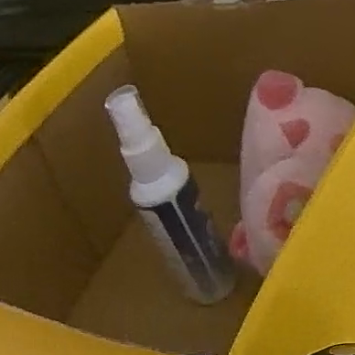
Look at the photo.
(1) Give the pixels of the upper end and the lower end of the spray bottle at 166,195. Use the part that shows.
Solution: 119,88 and 221,298
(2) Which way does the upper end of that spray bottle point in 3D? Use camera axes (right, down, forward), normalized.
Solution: x=-0.42, y=-0.82, z=-0.38
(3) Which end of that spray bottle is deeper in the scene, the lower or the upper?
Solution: The lower end.
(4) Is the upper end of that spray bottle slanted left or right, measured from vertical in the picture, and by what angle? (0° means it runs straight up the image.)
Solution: Left by 26 deg.
